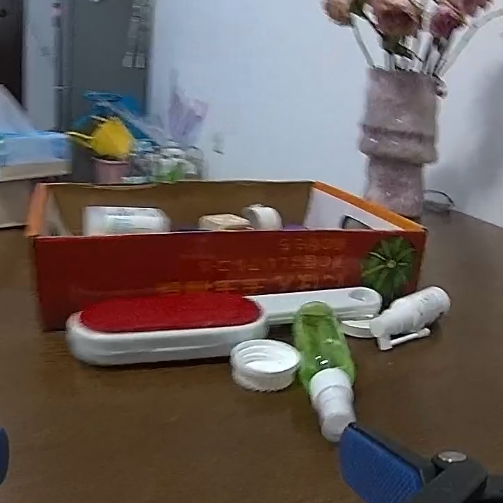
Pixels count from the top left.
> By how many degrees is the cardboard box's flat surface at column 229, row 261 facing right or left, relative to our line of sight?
19° right
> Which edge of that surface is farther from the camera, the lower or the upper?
Lower
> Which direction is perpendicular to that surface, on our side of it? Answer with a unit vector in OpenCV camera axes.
[0.35, 0.31, -0.88]
